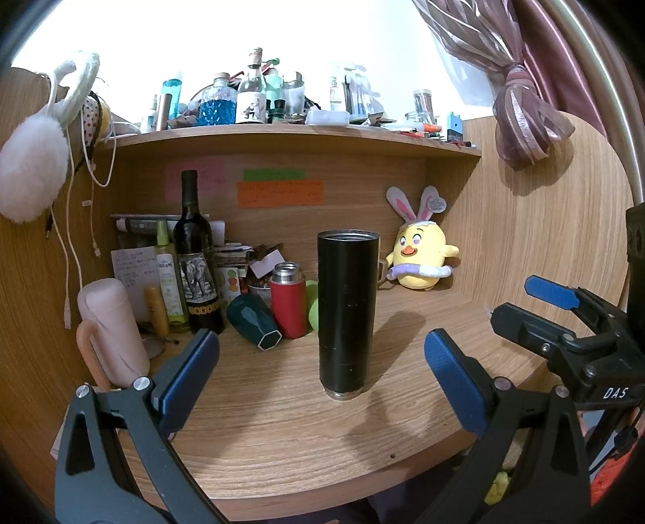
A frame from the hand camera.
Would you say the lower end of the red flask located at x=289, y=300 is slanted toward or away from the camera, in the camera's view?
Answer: Away.
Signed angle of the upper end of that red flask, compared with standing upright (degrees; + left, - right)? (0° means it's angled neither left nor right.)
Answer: 4
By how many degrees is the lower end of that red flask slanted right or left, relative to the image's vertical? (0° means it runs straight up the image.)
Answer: Right by 8 deg.
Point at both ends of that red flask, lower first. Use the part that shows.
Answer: x=295, y=339 and x=284, y=261
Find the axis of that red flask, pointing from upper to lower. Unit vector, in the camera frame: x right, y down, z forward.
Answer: (0.08, 0.96, 0.26)
